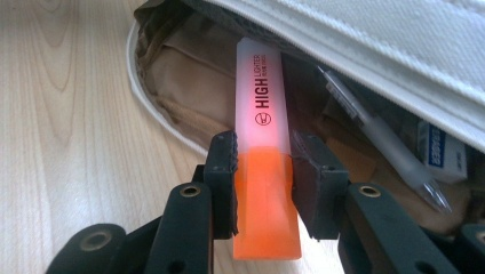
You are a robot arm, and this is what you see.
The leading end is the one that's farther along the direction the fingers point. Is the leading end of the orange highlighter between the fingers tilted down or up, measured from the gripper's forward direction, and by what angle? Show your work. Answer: Ends: upper (256, 37); lower (269, 259)
Axis, lower to upper (right, down, forward): x=-0.02, y=-0.90, z=0.43
Fingers: x=-0.01, y=-0.31, z=0.95
Result: 47° up
